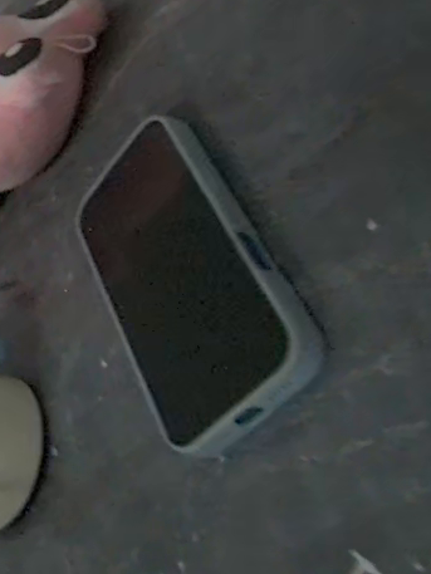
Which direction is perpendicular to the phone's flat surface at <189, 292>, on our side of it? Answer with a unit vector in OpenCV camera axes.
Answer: (-0.81, -0.23, -0.54)
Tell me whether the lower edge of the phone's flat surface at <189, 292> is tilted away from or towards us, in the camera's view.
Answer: towards us
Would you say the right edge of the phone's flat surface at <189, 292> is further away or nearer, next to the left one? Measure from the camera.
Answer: nearer
